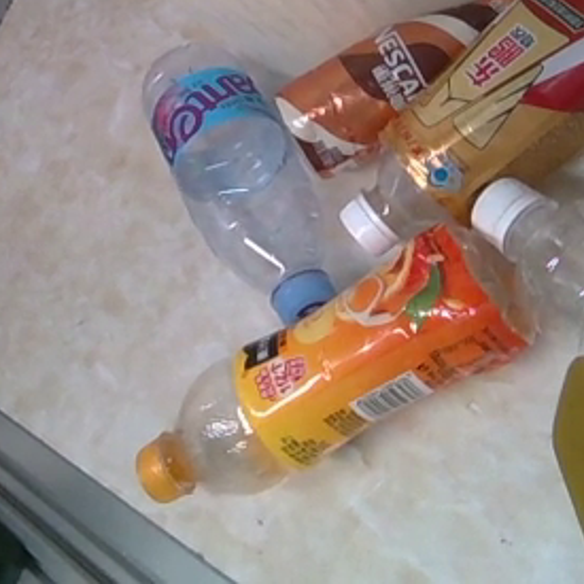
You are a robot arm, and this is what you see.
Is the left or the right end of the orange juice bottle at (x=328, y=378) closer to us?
The right end.
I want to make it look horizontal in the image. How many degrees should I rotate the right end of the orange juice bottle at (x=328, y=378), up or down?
Turn it 32 degrees down.
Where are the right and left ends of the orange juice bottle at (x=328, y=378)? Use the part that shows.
(x=510, y=265) and (x=145, y=491)
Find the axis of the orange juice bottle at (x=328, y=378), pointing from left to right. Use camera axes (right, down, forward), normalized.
[0.76, -0.52, -0.39]
